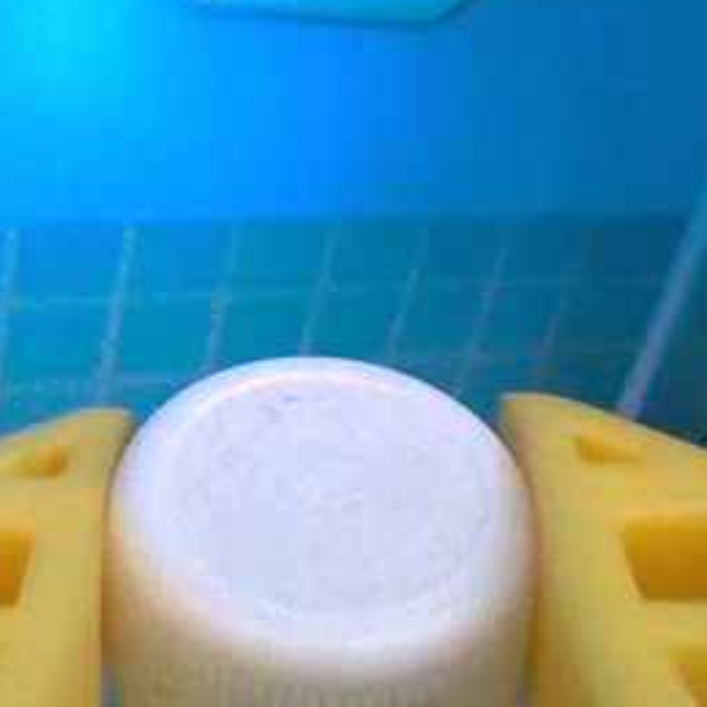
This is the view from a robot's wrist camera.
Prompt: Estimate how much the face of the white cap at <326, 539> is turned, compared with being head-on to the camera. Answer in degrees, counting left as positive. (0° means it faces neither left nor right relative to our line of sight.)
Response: -4

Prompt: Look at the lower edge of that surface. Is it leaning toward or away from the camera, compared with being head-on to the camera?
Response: Toward the camera

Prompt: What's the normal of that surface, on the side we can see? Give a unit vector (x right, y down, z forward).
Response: (0.07, -0.73, -0.68)

